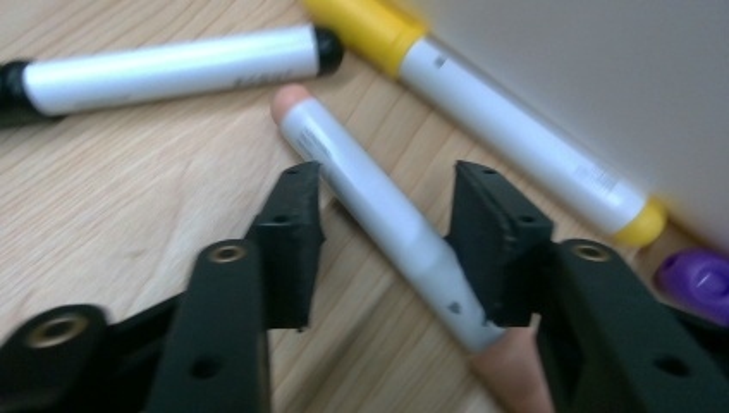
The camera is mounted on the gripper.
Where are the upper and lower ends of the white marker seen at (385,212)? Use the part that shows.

(281,89) and (493,340)

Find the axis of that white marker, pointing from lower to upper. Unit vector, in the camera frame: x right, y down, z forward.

x=-0.62, y=-0.75, z=0.22

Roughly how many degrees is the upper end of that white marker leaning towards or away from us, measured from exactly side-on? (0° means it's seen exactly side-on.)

away from us by 12 deg

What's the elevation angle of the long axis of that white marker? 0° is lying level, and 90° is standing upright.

1 deg

